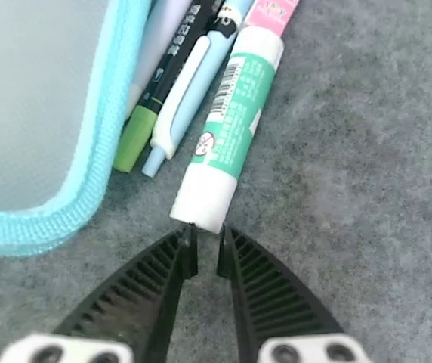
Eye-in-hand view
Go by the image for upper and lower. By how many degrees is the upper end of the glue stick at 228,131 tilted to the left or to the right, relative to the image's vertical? Right by 20°
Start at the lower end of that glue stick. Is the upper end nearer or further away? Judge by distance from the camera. Further away
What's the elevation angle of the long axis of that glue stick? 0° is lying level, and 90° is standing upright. 3°
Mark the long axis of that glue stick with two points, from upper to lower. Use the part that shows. 265,28 and 193,225
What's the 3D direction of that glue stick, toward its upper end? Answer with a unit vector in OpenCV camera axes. x=0.34, y=-0.93, z=0.12
